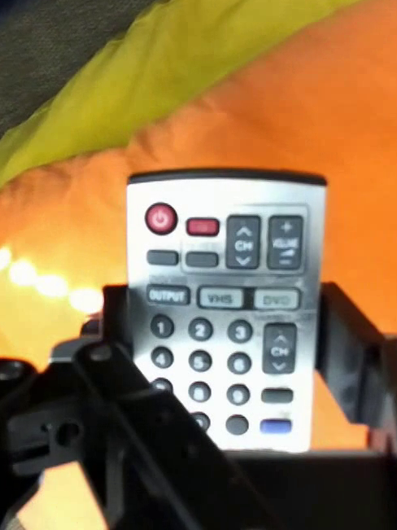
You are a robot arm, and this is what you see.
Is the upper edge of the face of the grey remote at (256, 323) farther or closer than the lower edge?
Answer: Closer
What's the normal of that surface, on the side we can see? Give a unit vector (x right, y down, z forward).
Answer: x=-0.03, y=0.22, z=-0.97
